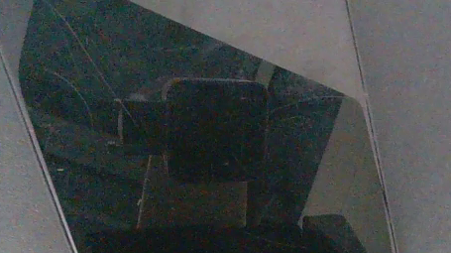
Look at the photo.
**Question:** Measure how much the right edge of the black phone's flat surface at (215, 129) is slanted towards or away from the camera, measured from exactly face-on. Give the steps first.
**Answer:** Normal (right, down, forward): x=0.03, y=-0.03, z=-1.00
Result: 0°

